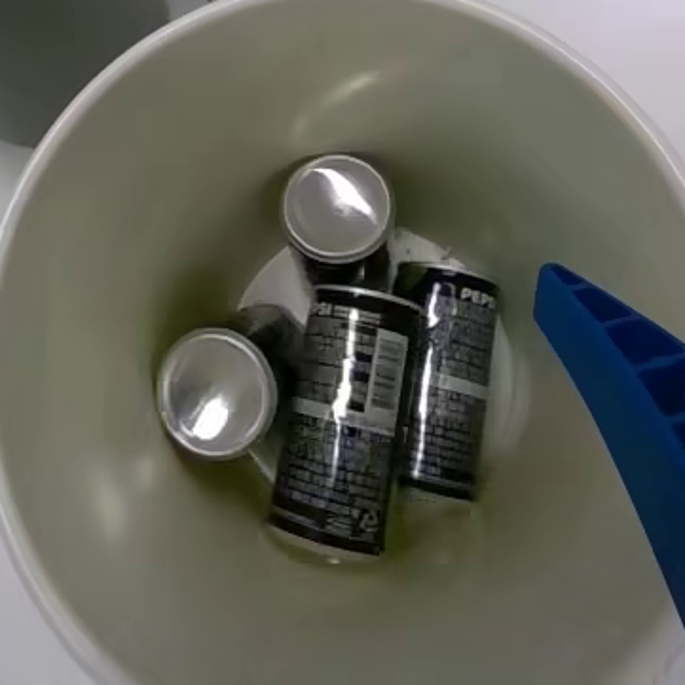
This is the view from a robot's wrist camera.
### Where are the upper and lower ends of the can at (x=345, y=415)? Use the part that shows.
(x=369, y=289) and (x=318, y=555)

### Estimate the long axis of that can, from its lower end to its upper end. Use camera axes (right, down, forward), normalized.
[0.22, -0.98, 0.03]

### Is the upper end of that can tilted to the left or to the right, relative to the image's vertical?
Right.

